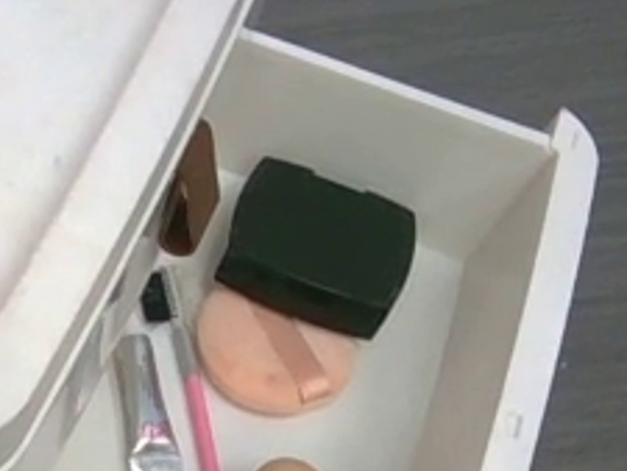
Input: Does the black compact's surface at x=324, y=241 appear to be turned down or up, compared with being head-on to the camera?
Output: Up
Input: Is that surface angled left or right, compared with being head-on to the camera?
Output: Right
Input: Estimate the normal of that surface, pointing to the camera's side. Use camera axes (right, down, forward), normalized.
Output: [0.36, -0.65, -0.67]
